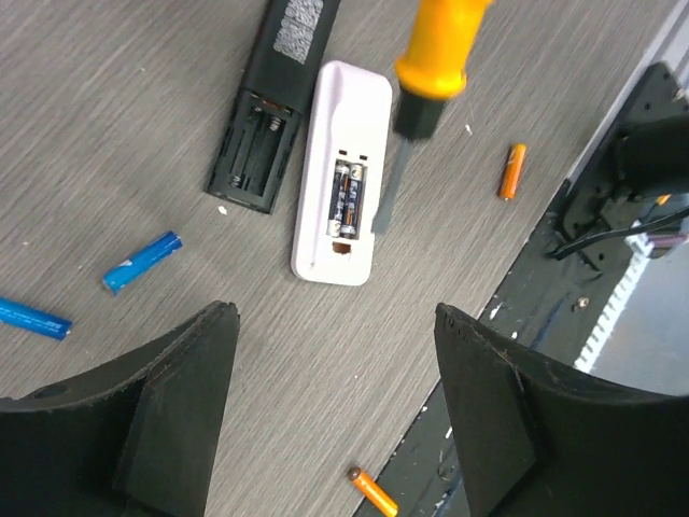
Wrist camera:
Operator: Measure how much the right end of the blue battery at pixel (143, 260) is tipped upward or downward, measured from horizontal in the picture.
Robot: Up by 34°
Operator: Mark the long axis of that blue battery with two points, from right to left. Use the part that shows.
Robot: (178, 236) and (106, 285)
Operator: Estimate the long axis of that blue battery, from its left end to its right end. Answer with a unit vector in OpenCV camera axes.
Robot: x=0.73, y=-0.59, z=0.34
